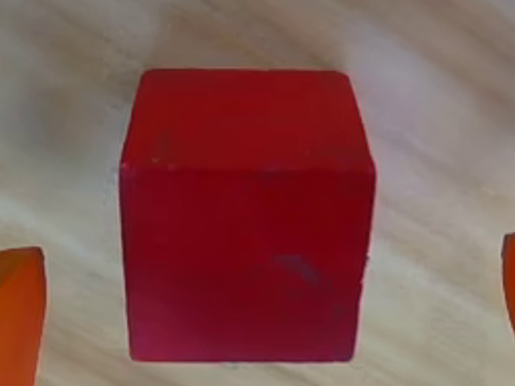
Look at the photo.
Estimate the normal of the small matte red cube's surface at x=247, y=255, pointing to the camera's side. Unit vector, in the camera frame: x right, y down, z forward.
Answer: x=0.05, y=0.49, z=-0.87
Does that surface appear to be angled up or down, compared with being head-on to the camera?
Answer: down
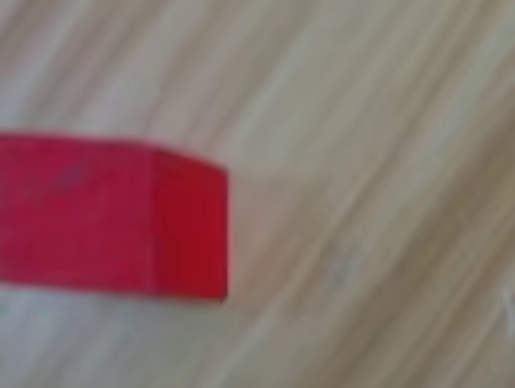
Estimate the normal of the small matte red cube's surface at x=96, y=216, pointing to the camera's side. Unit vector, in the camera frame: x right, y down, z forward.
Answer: x=-0.41, y=-0.14, z=-0.90
